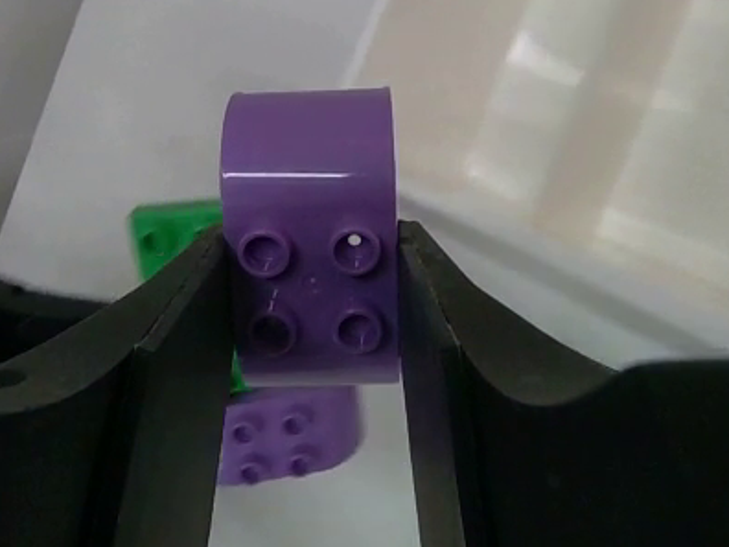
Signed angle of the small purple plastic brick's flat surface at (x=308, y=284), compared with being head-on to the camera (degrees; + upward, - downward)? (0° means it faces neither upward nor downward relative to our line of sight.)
-18
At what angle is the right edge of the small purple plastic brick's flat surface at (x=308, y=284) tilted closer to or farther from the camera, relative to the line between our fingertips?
0°
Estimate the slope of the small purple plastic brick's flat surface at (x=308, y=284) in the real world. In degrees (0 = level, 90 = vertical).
44°
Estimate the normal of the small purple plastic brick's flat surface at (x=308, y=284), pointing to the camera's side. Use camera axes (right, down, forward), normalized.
[0.02, 0.30, -0.95]
